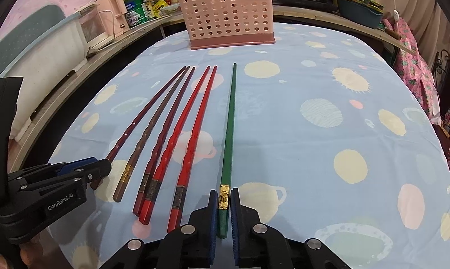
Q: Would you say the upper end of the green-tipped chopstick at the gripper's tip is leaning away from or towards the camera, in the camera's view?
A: away
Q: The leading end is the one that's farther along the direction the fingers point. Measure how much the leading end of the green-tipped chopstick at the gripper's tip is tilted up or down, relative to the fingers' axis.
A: 39° up
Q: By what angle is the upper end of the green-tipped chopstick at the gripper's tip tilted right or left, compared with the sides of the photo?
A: 5° right
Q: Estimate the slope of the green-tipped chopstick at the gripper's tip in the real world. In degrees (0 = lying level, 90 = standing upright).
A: 1°
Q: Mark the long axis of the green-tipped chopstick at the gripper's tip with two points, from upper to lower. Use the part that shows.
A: column 235, row 63 and column 220, row 238
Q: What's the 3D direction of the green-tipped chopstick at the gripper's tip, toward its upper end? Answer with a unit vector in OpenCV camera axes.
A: (0.08, -0.74, 0.66)
